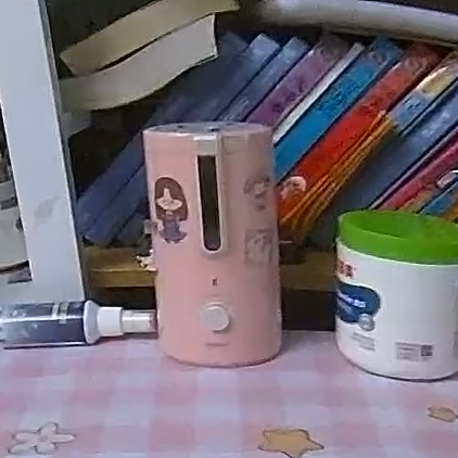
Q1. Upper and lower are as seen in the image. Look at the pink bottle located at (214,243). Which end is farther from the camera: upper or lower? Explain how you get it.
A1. Ends: lower (222,366); upper (202,122)
Axis, upper to lower (right, down, forward): [0.05, 0.97, 0.23]
Result: lower

